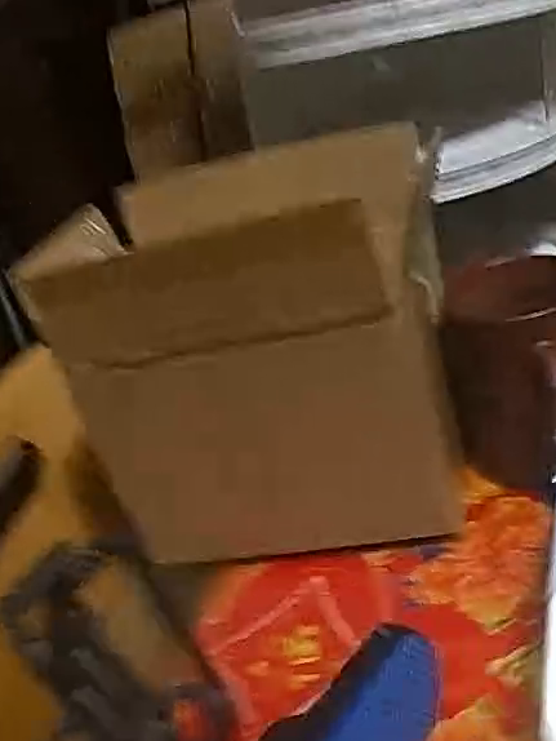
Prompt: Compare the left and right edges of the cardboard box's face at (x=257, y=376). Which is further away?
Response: Left.

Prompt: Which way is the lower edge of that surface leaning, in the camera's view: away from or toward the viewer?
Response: Away.

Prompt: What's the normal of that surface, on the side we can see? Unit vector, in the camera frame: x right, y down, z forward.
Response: x=-0.24, y=0.55, z=-0.80

